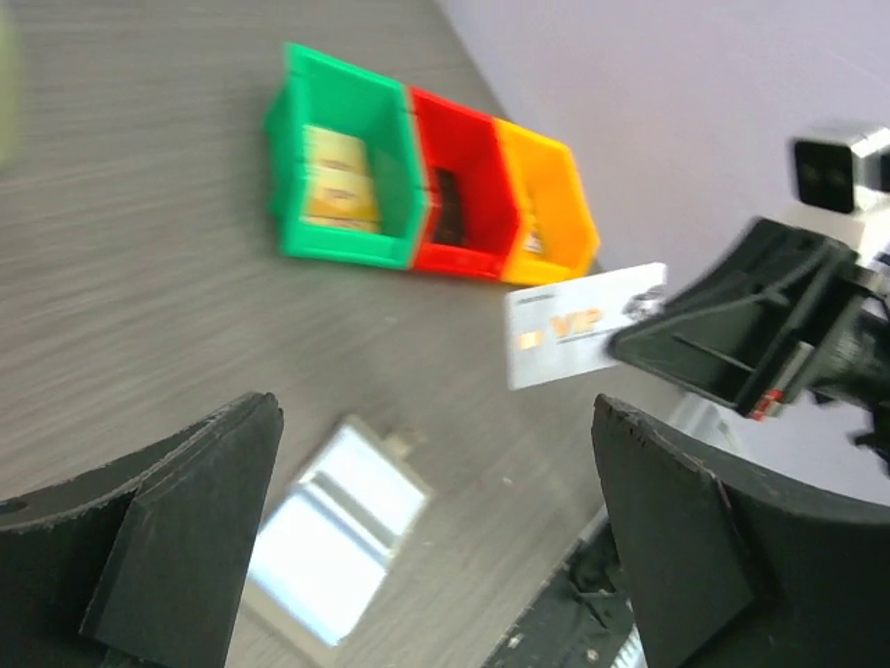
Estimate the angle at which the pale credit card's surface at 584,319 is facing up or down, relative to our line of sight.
Down by 22°.
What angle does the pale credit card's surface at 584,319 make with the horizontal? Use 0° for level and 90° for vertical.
48°.
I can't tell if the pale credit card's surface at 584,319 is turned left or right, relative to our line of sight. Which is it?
Right.
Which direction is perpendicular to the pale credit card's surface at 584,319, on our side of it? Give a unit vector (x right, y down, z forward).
x=0.25, y=0.36, z=-0.90
